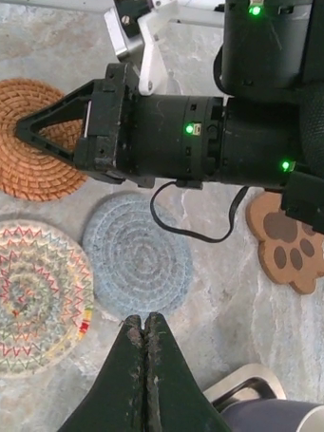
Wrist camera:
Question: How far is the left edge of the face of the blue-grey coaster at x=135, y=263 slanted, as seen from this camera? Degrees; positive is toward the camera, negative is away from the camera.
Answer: 29

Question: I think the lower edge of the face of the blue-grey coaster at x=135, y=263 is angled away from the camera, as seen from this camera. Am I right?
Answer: Nope.

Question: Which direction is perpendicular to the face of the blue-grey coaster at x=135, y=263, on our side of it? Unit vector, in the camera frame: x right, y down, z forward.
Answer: [0.54, -0.29, -0.79]

